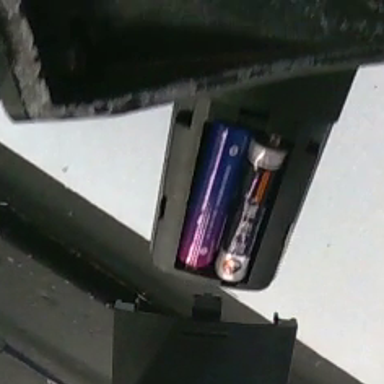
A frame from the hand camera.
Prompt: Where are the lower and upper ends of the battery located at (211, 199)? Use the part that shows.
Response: (193, 270) and (230, 124)

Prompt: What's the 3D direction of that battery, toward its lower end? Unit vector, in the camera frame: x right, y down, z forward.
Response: (-0.22, 0.88, 0.41)

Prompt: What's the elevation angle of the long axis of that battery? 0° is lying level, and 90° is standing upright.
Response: 4 deg

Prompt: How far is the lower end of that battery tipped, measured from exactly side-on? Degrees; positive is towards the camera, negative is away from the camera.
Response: -25

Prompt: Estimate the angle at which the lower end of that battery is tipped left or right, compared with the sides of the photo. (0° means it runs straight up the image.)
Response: left by 15 deg

